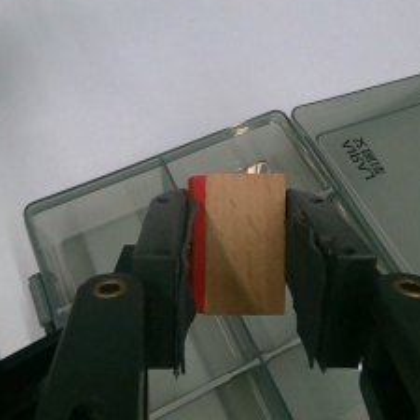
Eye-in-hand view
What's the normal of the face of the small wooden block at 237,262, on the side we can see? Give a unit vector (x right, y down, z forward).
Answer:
x=-0.01, y=0.25, z=-0.97
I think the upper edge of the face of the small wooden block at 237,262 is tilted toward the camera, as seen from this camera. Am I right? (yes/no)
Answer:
Yes.
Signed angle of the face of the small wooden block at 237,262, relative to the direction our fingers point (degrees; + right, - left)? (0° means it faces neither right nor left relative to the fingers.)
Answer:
-2
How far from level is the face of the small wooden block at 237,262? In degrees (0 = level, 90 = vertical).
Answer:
39°.
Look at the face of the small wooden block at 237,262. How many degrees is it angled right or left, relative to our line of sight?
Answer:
4° right.
